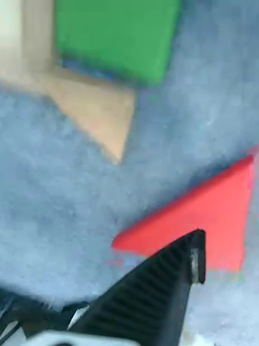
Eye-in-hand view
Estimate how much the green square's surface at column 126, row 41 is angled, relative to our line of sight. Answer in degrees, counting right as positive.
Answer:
-21
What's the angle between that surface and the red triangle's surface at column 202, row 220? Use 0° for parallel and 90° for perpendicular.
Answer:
3 degrees.
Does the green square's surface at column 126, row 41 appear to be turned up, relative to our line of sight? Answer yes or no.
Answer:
No.
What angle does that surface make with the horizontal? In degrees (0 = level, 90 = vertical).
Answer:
1 degree.
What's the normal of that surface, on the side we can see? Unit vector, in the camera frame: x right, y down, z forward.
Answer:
[-0.33, 0.58, -0.74]
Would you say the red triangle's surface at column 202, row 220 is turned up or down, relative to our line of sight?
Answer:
Down.
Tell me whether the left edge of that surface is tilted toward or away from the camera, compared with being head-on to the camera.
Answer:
Away.
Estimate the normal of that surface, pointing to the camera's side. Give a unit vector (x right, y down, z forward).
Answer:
[-0.30, 0.61, -0.73]
